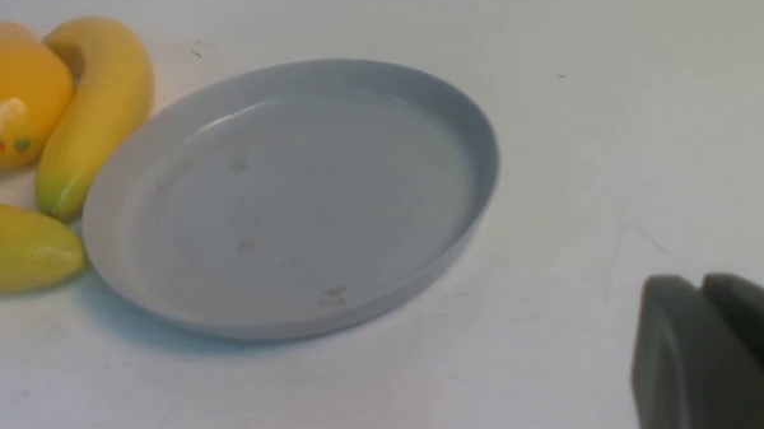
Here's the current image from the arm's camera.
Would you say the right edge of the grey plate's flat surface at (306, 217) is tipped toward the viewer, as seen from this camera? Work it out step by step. Normal (right, down, forward): x=-0.13, y=-0.74, z=-0.66
Result: Yes.
